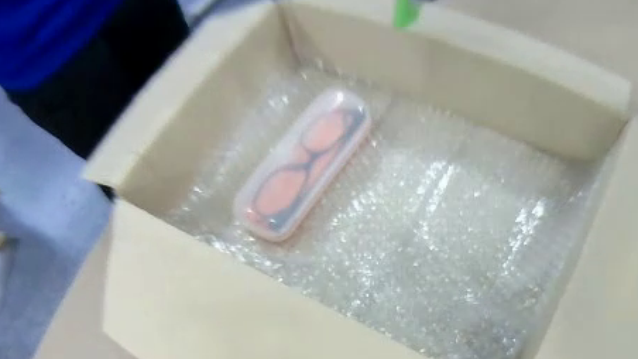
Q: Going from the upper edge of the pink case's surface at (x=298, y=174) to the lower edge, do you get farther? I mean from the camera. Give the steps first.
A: Normal (right, down, forward): x=-0.19, y=-0.52, z=-0.83
Result: No.
